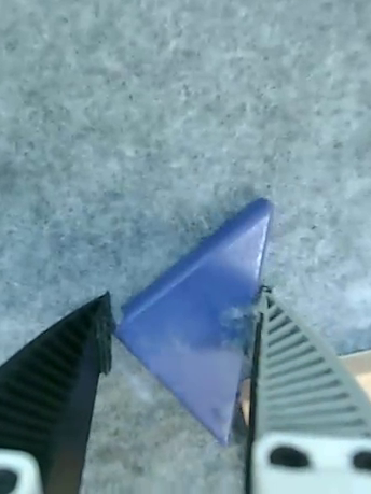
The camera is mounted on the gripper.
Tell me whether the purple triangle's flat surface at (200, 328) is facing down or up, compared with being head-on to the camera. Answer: Down
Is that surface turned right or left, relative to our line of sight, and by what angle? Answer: 6° right
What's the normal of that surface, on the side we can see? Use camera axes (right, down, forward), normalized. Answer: x=0.07, y=0.31, z=-0.95
